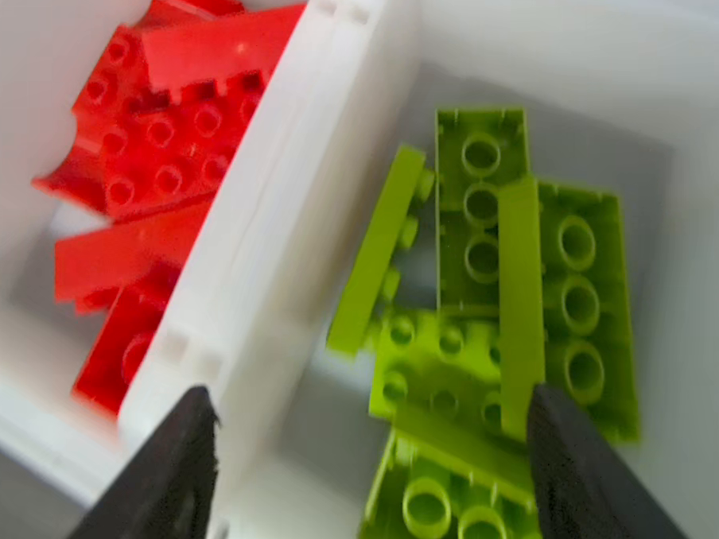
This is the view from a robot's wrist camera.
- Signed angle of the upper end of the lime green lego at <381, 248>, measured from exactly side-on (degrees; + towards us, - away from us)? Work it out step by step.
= Ends: upper <421, 150>; lower <338, 353>
Axis, lower to upper (right, down, forward): (0.41, -0.91, 0.08)
Result: -8
